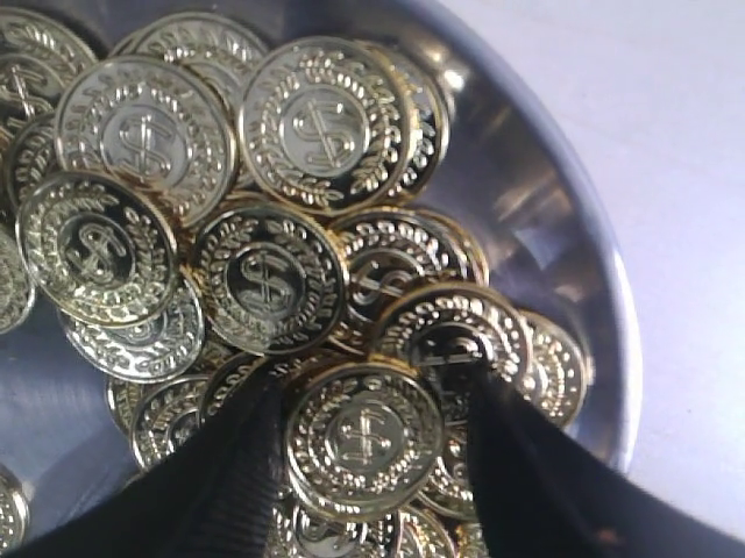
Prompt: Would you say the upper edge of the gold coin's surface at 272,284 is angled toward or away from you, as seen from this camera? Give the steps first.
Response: Normal (right, down, forward): x=-0.09, y=0.31, z=-0.95
Result: Toward me

